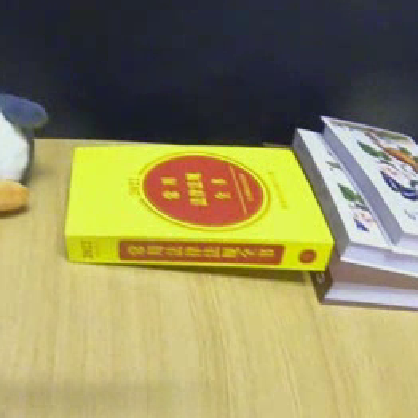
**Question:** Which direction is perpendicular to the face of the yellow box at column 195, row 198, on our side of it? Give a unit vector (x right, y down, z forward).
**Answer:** [0.09, -0.79, -0.61]

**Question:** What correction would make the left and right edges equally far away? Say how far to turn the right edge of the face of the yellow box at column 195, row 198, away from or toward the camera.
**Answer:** Turn it toward the camera by 6°

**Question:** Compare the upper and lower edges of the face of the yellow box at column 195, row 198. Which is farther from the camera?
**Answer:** The upper edge

